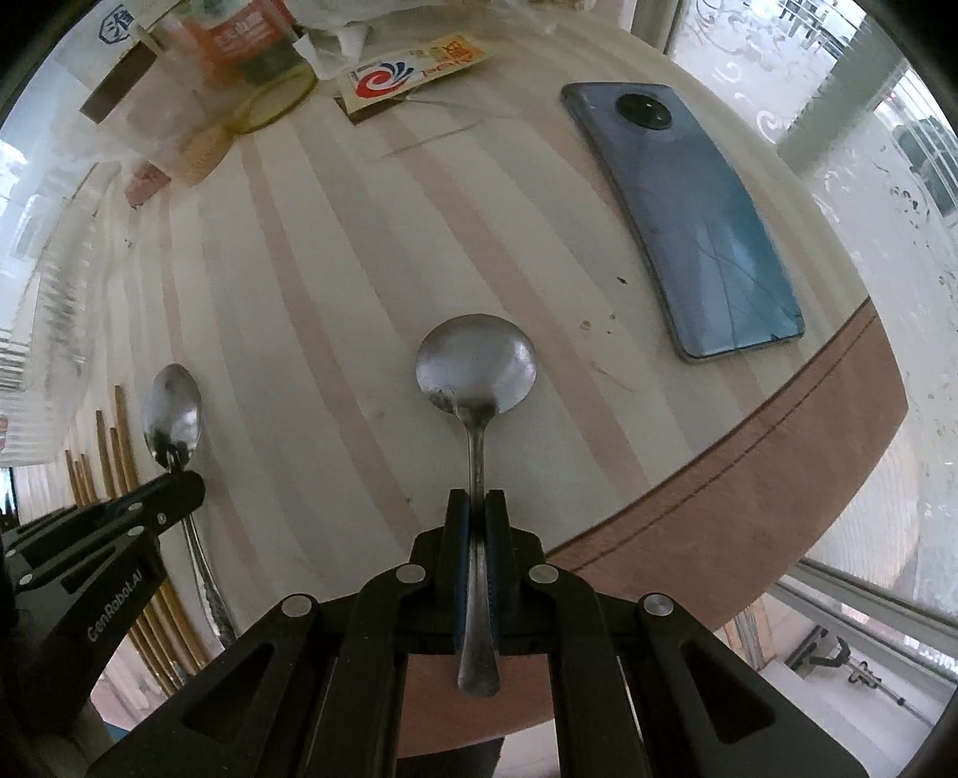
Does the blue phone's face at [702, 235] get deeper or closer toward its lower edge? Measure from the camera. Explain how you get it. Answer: Normal (right, down, forward): x=-0.08, y=-0.13, z=-0.99
Result: closer
